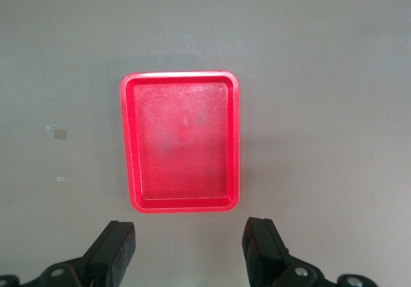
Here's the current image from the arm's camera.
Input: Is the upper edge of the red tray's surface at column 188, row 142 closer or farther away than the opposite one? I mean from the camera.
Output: Closer.
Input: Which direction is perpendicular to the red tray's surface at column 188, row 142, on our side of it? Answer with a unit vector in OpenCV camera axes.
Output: (0.00, 0.19, -0.98)
